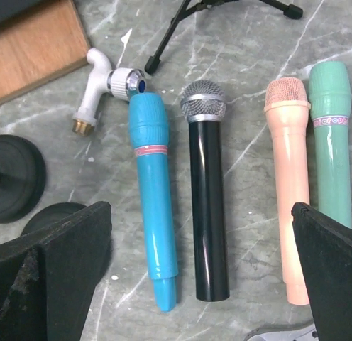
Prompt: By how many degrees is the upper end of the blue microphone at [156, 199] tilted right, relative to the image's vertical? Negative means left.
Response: -5

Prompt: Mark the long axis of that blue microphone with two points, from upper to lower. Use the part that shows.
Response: [146, 92] and [167, 311]

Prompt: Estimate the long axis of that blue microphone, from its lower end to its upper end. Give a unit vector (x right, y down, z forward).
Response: [-0.10, -0.99, 0.10]

